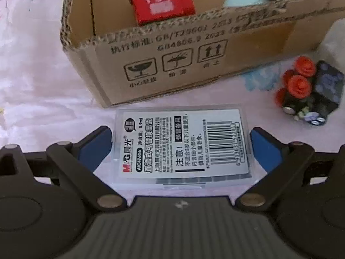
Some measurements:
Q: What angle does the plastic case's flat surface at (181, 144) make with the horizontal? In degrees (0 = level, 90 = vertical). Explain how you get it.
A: Normal (right, down, forward): (-0.08, -0.29, -0.95)
Up: (-0.01, -0.33, -0.94)
Result: 5°.
